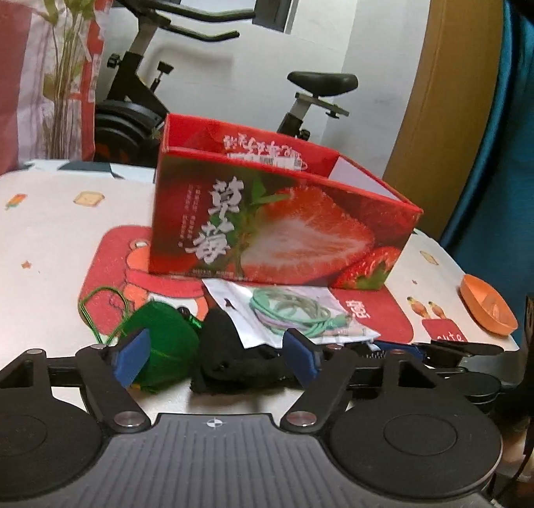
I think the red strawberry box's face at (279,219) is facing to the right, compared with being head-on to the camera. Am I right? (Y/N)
Y
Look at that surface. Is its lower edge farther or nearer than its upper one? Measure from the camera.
Farther.
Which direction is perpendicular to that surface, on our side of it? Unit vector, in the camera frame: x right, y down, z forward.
(0.26, 0.57, -0.78)
